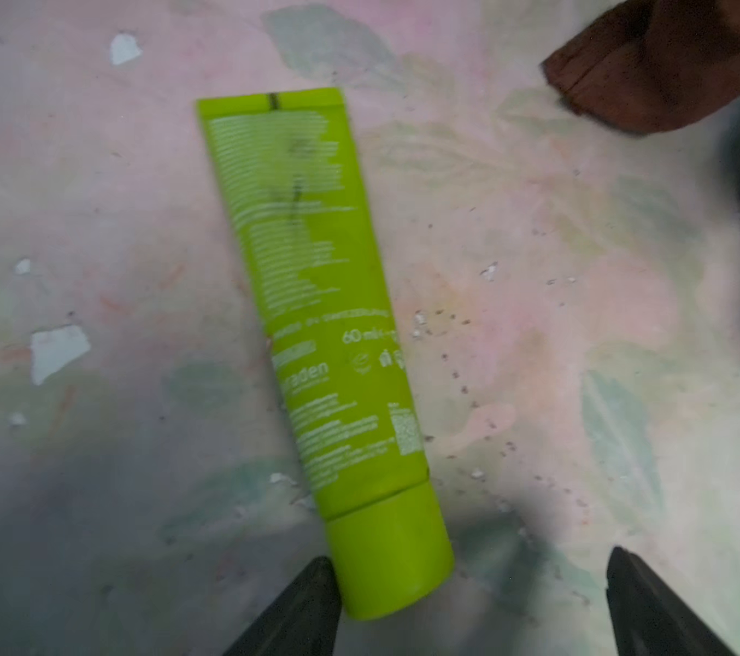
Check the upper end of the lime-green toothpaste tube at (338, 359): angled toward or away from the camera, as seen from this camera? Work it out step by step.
Ends: upper (264, 91); lower (406, 605)
Axis, lower to upper (right, down, forward): (-0.27, -0.93, 0.25)
Result: away
